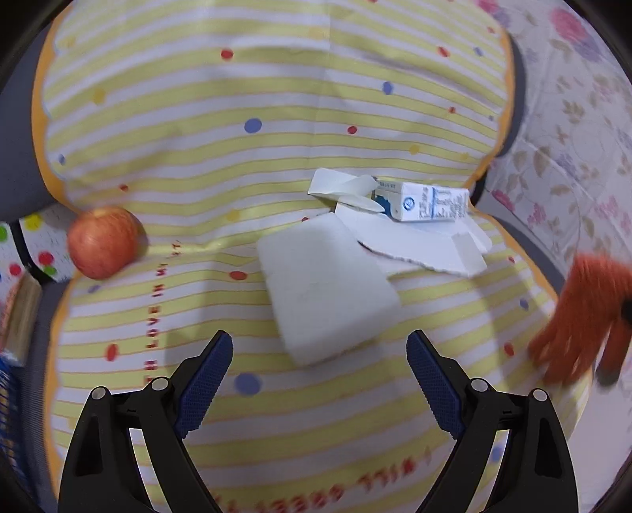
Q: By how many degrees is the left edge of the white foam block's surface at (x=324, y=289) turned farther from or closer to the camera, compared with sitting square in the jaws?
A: Farther from the camera by 6°.
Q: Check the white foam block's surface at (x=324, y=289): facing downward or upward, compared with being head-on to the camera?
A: Upward.
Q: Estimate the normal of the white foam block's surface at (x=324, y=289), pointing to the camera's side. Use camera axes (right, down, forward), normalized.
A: [-0.09, -0.62, -0.78]
